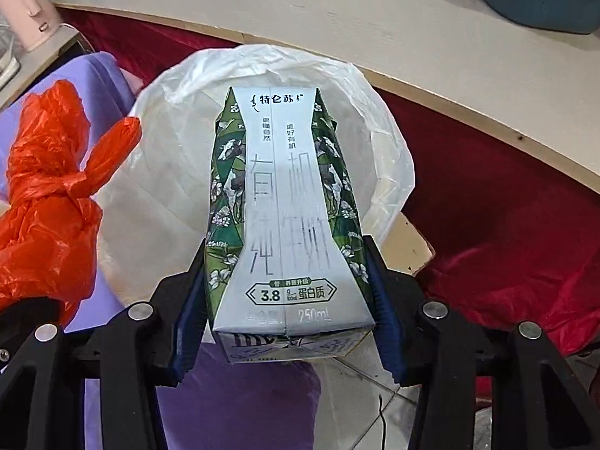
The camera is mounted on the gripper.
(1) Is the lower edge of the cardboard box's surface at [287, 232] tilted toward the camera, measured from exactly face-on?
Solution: yes
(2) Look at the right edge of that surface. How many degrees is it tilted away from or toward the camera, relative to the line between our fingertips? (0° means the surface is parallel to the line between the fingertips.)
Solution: 1° toward the camera
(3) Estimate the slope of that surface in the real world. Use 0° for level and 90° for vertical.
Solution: 16°
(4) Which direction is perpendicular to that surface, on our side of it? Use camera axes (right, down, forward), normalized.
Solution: x=0.02, y=-0.57, z=-0.82
